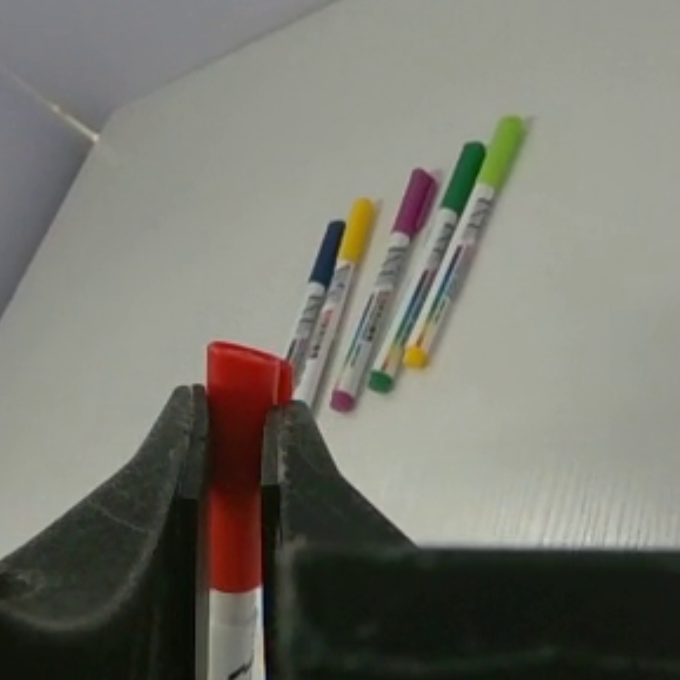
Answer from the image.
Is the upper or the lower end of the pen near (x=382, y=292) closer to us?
the lower end
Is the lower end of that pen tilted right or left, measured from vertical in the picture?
left
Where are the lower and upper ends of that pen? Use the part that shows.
(x=338, y=411) and (x=427, y=171)
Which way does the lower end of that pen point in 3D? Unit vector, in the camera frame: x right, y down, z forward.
(-0.33, 0.87, -0.37)
